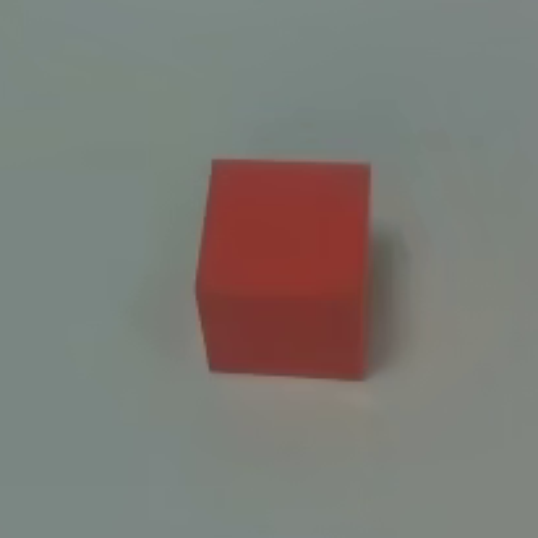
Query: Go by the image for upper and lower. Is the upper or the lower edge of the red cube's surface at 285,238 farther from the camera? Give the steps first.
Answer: Normal (right, down, forward): [-0.07, -0.57, -0.82]
Result: Upper
